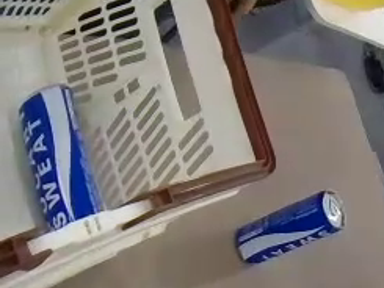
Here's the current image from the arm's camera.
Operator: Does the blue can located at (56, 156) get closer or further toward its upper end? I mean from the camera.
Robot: Further.
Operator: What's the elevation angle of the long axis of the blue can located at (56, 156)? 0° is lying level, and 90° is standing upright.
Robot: 1°.
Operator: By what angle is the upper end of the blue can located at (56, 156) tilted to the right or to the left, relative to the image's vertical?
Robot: To the left by 16°.
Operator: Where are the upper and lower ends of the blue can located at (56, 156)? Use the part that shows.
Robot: (40, 90) and (77, 221)
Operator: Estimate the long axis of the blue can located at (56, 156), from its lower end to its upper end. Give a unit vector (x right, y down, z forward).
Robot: [-0.34, -0.93, 0.16]
